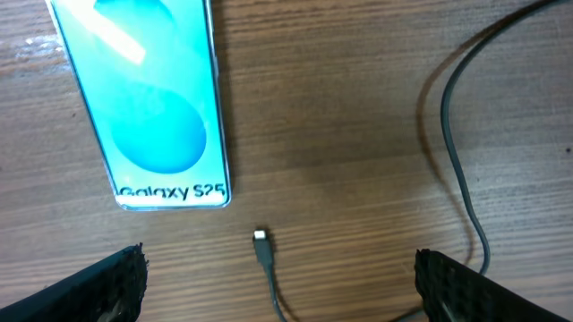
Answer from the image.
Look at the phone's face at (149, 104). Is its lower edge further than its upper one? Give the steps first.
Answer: Normal (right, down, forward): x=0.04, y=0.46, z=-0.89
Result: yes
